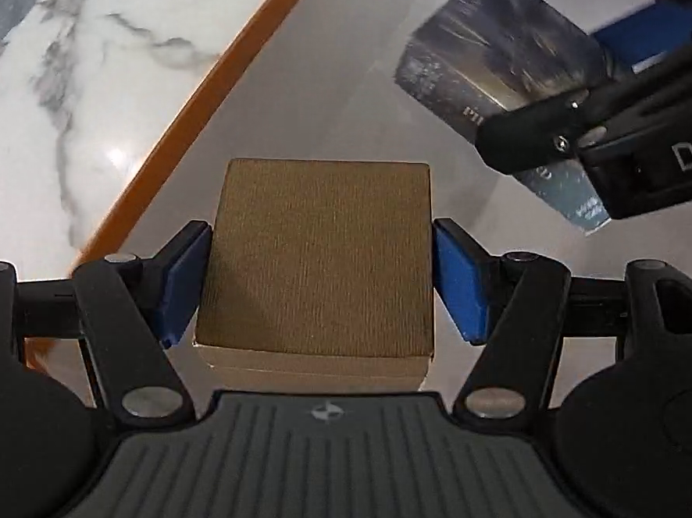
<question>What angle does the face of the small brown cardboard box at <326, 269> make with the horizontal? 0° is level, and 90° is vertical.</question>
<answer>15°</answer>
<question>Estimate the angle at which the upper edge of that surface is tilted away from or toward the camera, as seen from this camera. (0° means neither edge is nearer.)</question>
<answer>away by 27°</answer>
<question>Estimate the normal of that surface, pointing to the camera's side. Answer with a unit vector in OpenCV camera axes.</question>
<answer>(-0.07, -0.46, -0.88)</answer>
